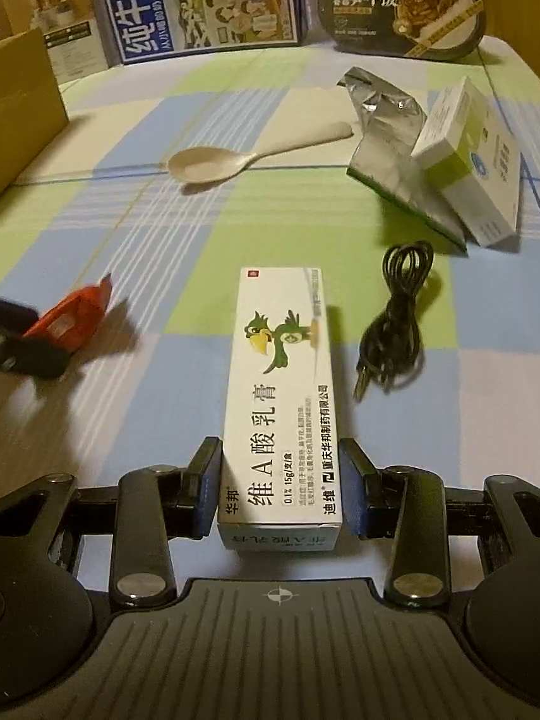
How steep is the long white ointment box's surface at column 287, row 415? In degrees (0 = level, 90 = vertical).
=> 4 degrees
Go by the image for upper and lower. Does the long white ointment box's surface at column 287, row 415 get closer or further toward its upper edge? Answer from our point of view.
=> further
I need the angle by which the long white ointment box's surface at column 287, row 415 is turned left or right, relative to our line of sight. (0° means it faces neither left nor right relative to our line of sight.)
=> 2 degrees left
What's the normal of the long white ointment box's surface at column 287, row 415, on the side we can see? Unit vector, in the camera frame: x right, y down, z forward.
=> x=-0.05, y=-0.64, z=-0.77
